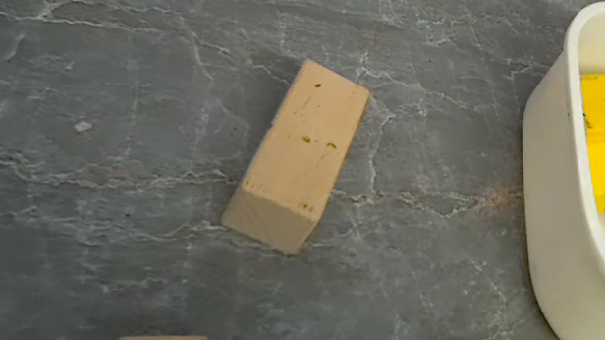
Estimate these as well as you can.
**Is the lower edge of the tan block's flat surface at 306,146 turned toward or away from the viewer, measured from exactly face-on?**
toward the viewer

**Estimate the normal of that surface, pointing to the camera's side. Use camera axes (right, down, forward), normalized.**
x=0.27, y=-0.45, z=-0.85

